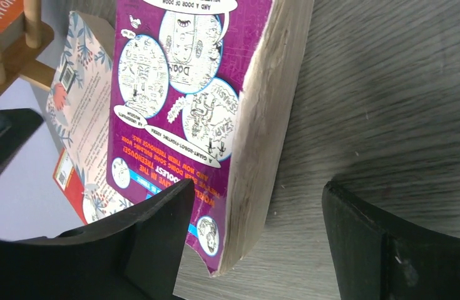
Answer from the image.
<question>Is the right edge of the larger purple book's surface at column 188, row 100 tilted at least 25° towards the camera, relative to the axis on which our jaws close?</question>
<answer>yes</answer>
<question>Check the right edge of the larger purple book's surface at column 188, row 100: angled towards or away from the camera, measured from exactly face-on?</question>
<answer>towards</answer>
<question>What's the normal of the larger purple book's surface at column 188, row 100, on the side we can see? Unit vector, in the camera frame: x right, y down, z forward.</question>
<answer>(-0.65, 0.15, -0.75)</answer>
